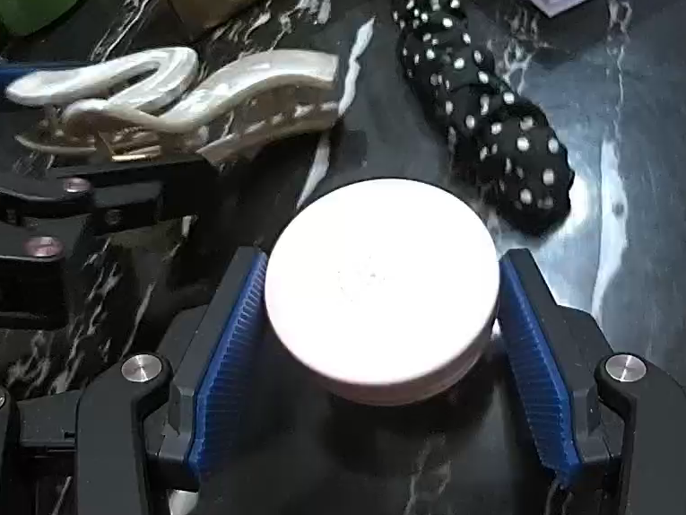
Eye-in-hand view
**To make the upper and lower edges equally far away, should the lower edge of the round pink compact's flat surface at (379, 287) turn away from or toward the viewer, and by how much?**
turn it away from the viewer by 25 degrees

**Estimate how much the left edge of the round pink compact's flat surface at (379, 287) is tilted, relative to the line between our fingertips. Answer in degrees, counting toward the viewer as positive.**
-6

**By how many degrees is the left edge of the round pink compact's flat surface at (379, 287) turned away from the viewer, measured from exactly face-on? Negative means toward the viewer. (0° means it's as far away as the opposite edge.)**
7

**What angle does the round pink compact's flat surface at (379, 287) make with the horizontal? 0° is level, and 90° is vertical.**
6 degrees

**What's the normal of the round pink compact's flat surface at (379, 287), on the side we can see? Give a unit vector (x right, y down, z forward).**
(-0.16, -0.47, -0.87)

